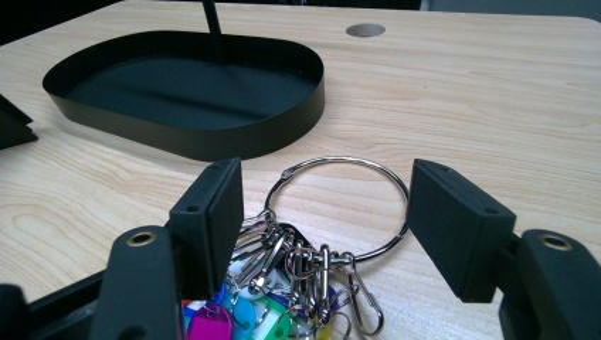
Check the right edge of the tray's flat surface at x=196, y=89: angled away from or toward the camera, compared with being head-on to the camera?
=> toward
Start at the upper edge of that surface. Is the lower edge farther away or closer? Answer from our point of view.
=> closer
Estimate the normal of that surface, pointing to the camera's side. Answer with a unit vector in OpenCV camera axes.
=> [-0.11, -0.70, -0.70]
